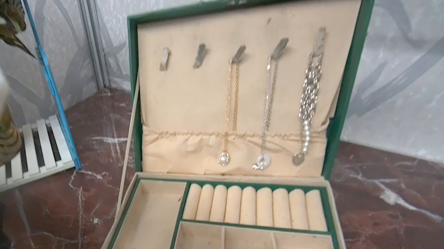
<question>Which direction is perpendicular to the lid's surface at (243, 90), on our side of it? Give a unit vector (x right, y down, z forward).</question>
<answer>(-0.04, 0.05, -1.00)</answer>
